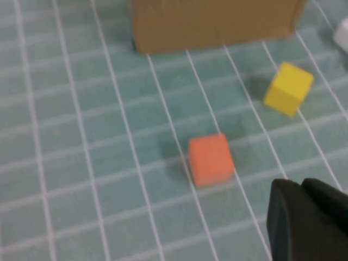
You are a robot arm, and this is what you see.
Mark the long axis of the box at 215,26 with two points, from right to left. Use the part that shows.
304,19 and 132,32

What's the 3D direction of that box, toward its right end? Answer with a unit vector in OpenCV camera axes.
(0.99, -0.11, 0.11)

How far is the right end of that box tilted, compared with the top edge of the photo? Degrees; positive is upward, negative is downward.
4

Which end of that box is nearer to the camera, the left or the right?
The left end

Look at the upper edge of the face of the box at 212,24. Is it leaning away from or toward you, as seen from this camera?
Toward me

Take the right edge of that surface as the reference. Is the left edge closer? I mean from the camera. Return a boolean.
True

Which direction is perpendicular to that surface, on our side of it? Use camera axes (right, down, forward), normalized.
(0.15, 0.87, -0.47)

